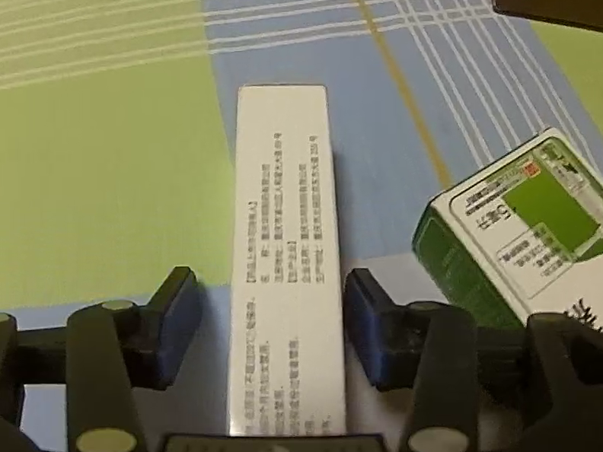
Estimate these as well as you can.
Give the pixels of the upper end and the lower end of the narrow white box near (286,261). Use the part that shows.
(283,84) and (287,437)
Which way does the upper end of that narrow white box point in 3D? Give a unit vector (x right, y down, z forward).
x=-0.03, y=-0.90, z=0.44
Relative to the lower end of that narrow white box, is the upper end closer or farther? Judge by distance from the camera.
Farther.
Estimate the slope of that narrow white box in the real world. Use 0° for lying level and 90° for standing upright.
1 degree.
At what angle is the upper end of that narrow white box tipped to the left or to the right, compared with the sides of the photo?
1 degree to the left.
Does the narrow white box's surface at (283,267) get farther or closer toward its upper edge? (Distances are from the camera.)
Farther.
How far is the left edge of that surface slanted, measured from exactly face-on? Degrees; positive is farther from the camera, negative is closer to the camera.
-1
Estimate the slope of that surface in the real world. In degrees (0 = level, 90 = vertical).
1 degree.
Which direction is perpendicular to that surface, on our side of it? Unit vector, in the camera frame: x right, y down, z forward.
x=0.05, y=-0.44, z=-0.90
